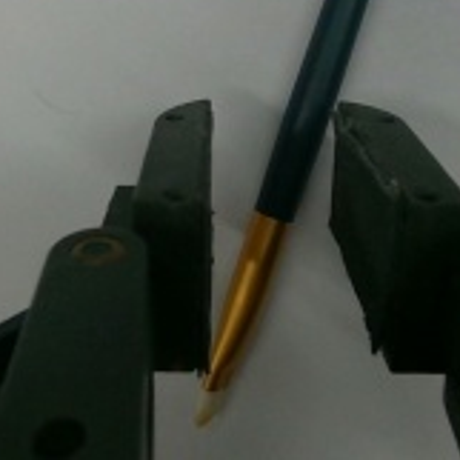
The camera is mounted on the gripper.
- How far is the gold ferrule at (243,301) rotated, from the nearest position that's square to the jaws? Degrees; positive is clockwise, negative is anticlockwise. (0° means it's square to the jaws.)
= 17
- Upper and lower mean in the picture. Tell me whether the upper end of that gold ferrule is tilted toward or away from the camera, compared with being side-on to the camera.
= toward
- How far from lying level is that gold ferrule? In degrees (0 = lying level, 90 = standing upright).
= 2 degrees
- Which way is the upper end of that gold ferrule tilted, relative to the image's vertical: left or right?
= right
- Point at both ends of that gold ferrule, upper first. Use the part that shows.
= (271,217) and (213,392)
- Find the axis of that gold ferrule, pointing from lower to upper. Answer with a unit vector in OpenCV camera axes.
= [0.29, -0.90, -0.33]
